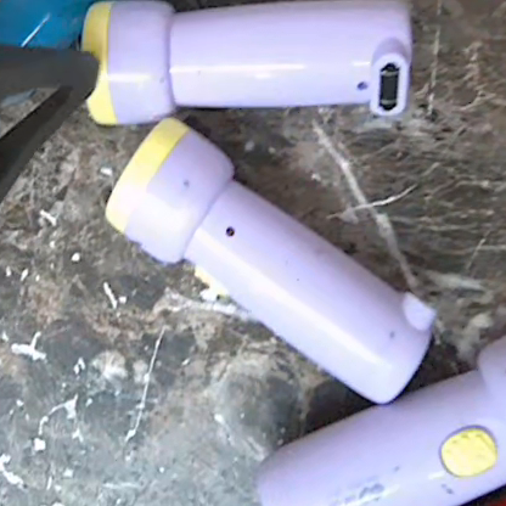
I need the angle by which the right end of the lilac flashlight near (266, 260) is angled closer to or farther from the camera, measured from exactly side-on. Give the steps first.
Ends: right (414, 371); left (130, 160)
Axis, left to right (right, down, forward): [0.82, 0.57, 0.05]
Result: farther by 4°
